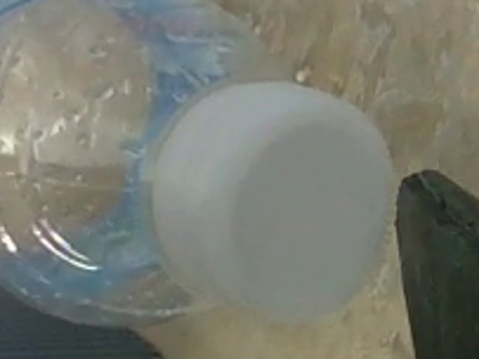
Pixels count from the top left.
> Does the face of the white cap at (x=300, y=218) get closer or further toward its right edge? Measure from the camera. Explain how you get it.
Normal (right, down, forward): [0.31, 0.13, -0.94]
Result: Further.
